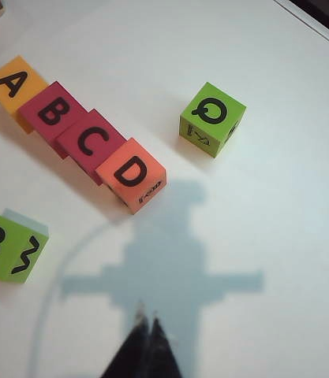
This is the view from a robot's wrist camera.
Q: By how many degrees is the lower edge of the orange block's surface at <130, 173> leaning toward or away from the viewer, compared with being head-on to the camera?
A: 17 degrees toward
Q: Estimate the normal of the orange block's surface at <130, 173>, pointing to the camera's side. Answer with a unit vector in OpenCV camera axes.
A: [-0.02, -0.25, -0.97]
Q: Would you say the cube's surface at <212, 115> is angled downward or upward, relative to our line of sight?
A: up
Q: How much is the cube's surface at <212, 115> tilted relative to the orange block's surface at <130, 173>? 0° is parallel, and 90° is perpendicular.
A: 0 degrees
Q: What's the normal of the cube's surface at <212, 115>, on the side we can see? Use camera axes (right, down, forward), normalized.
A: [-0.02, -0.25, -0.97]
